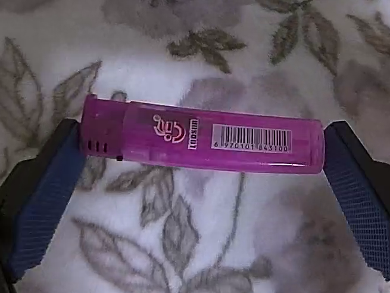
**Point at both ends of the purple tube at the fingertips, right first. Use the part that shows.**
324,149 and 80,123

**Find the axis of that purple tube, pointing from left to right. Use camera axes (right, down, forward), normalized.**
[0.99, 0.11, 0.01]

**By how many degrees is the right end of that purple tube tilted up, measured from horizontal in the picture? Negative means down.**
-6

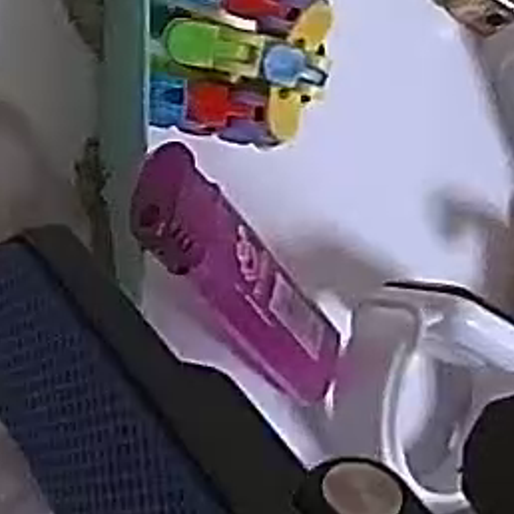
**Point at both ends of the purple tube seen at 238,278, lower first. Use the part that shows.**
336,391 and 135,166

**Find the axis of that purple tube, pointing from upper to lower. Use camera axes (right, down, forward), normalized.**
[0.47, 0.50, 0.73]

